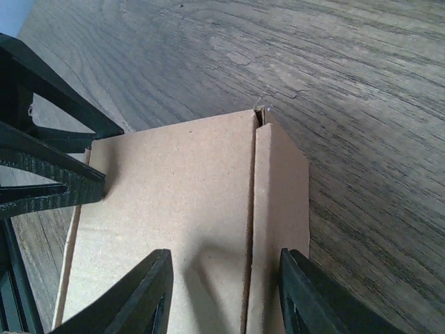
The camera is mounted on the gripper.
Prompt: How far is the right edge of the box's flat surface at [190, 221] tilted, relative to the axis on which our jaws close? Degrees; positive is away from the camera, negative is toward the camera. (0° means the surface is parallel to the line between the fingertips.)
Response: -31

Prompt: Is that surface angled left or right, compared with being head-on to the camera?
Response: left

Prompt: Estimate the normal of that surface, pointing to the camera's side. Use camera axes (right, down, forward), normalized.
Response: [-0.52, -0.25, -0.82]

